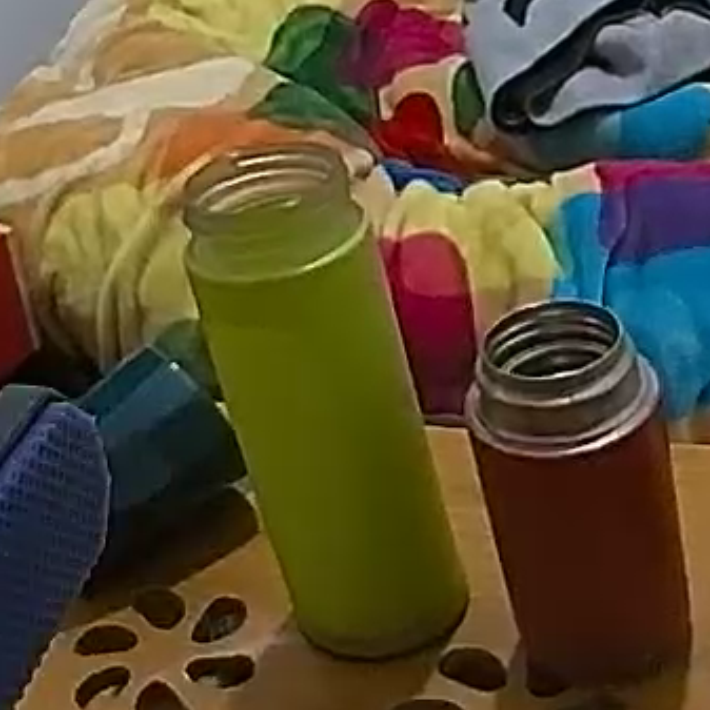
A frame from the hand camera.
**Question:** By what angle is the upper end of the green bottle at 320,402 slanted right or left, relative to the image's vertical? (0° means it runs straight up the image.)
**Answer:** left by 15 degrees

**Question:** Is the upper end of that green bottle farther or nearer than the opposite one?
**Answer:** nearer

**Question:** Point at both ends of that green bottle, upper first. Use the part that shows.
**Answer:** 256,147 and 396,653

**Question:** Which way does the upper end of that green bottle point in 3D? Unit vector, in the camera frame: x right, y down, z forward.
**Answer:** x=-0.20, y=-0.85, z=-0.48

